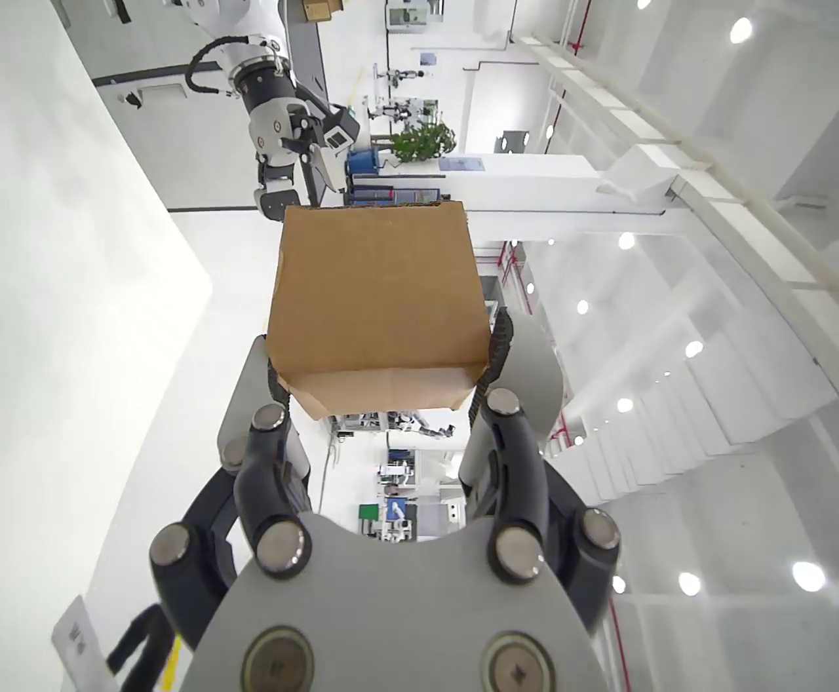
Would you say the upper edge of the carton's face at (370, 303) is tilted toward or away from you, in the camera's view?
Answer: Away
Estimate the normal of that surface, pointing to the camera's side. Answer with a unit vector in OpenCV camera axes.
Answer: [0.05, -0.37, -0.93]
